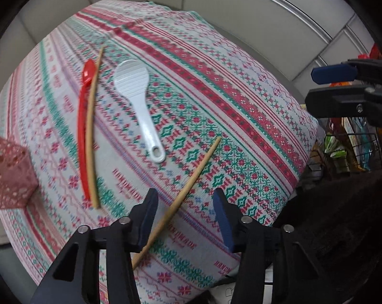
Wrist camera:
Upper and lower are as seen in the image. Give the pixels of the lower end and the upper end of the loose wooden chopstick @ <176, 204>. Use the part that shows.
<131, 268> and <219, 136>
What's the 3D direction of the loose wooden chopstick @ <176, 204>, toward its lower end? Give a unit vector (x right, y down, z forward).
[-0.54, 0.81, -0.25]
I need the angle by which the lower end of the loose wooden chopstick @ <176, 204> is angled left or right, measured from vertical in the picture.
34 deg left
